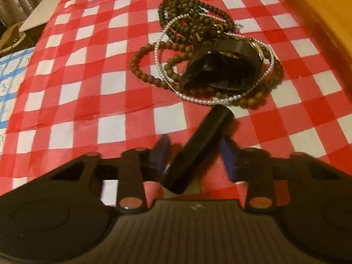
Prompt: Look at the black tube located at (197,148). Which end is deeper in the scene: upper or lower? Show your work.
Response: Ends: upper (226,106); lower (168,189)
Axis, lower to upper (right, down, forward): x=0.58, y=-0.77, z=0.25
Result: the upper end

